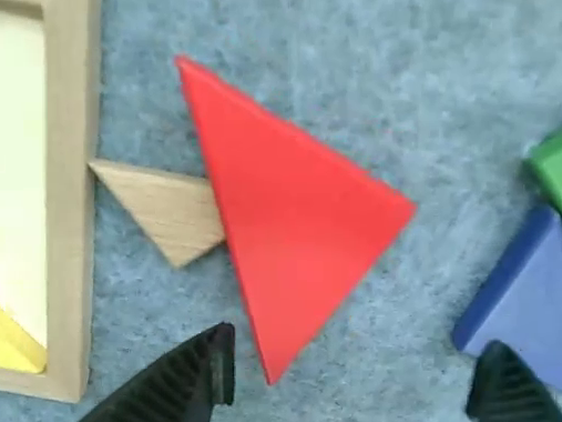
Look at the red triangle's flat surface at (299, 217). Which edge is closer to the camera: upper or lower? upper
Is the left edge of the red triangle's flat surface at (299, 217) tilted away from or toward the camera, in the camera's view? toward
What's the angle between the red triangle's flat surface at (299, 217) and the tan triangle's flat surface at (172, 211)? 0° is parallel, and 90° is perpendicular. 7 degrees
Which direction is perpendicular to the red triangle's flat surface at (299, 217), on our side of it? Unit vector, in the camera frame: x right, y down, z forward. (0.14, 0.37, -0.92)
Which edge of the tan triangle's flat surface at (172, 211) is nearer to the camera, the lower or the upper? upper
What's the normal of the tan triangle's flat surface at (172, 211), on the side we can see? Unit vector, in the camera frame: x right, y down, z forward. (0.02, 0.37, -0.93)
